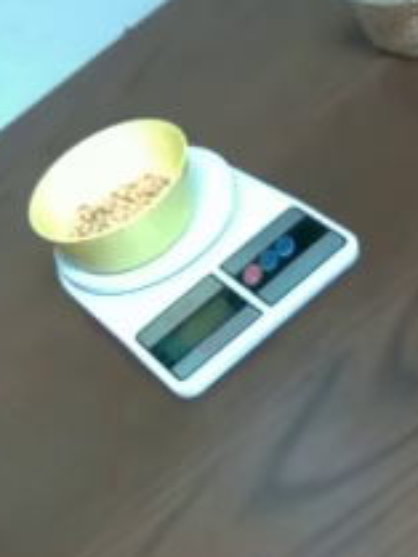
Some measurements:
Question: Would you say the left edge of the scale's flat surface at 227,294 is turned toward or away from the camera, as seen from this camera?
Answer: Away from the camera.

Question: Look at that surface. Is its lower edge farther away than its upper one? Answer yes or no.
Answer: No.

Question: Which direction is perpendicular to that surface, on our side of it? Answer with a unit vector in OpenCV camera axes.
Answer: x=-0.30, y=-0.64, z=-0.71

